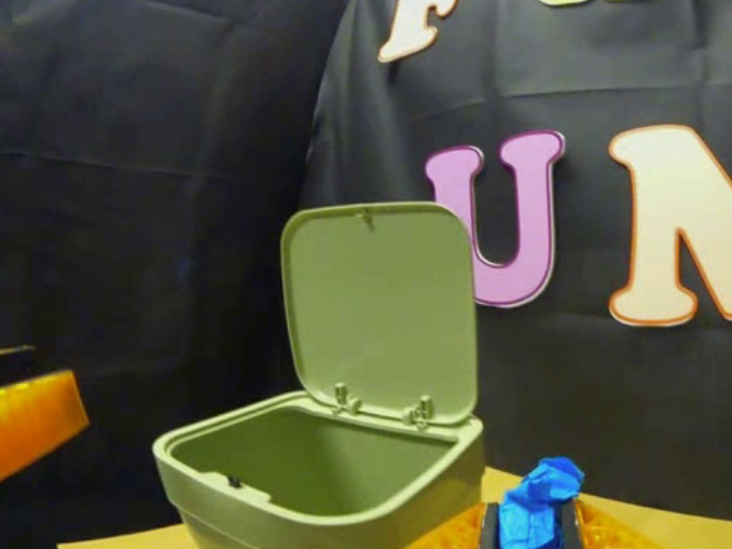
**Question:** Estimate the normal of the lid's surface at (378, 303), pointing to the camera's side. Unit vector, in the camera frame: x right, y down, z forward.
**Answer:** x=-0.54, y=0.11, z=-0.83

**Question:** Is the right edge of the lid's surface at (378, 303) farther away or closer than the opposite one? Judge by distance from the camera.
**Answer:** closer

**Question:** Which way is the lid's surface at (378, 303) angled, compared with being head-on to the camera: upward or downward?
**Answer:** down

